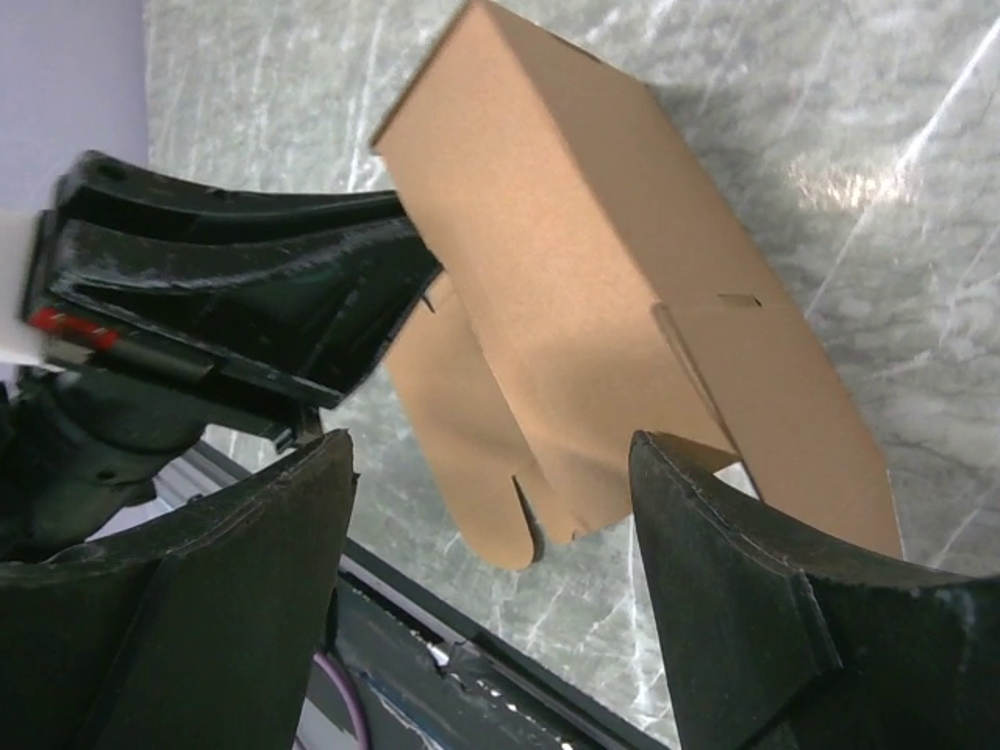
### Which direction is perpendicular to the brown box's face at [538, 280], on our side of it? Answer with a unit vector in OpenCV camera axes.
[-0.67, 0.07, -0.74]

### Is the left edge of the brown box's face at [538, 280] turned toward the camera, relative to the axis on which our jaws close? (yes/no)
no

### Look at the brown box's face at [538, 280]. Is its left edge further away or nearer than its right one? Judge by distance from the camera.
further away

